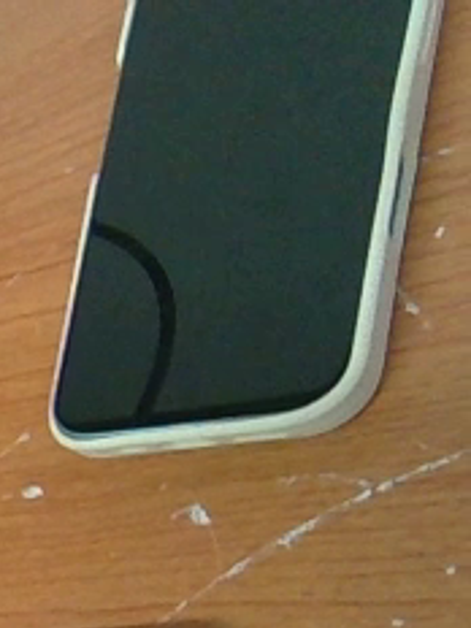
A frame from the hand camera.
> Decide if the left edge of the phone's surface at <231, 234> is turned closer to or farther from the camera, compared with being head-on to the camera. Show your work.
Normal (right, down, forward): [-0.41, -0.46, -0.79]
Result: Farther.
